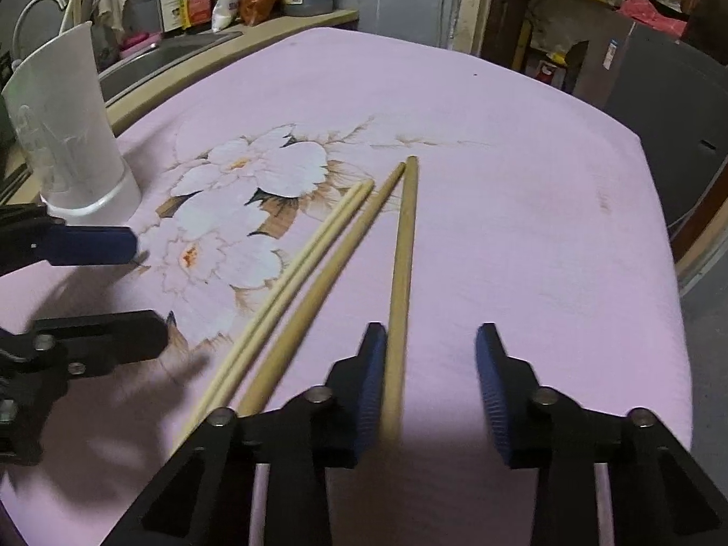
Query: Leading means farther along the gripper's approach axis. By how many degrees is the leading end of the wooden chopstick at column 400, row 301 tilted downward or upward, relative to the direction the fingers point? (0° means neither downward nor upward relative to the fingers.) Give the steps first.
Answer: Ends: upper column 414, row 156; lower column 389, row 445
Axis, lower to upper (right, down, forward): [0.14, -0.81, 0.57]
Fingers: [0.18, -0.33, 0.93]
Result: Up by 35 degrees
